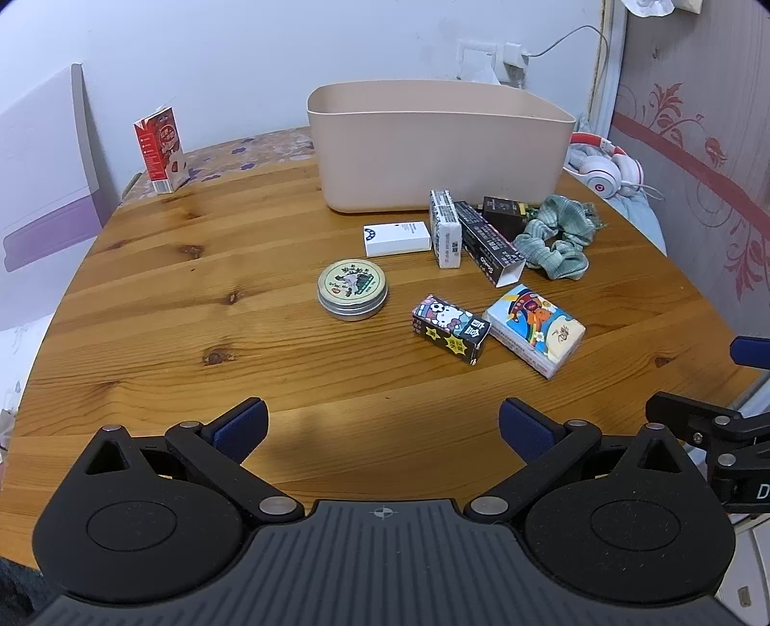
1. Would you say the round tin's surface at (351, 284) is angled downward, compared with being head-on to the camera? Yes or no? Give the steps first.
Normal (right, down, forward): x=-0.01, y=-0.67, z=-0.74
Result: No.
